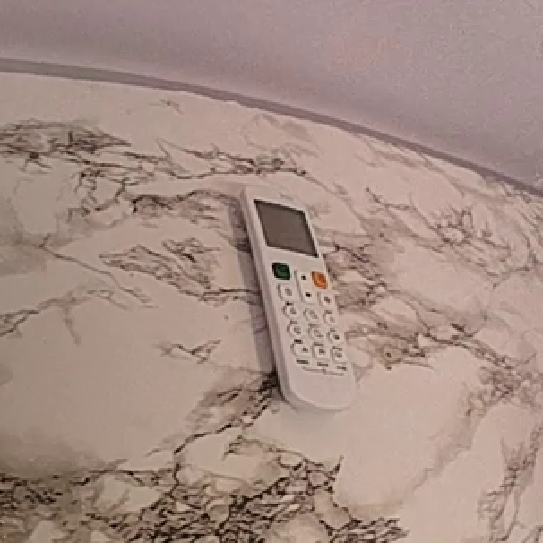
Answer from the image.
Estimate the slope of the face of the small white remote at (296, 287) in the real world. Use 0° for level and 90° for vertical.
3 degrees

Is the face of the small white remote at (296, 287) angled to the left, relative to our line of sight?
nope

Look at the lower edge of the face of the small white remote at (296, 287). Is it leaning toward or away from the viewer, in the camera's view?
toward

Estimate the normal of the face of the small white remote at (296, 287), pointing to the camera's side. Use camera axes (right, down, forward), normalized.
x=0.47, y=-0.59, z=-0.65

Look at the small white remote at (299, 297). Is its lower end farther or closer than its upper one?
closer

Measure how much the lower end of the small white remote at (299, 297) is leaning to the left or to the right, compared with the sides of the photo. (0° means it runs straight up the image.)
right by 14 degrees

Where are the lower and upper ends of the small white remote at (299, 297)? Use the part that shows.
(324, 413) and (266, 183)

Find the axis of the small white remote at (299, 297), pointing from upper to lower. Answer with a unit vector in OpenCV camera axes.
x=0.19, y=0.80, z=-0.58

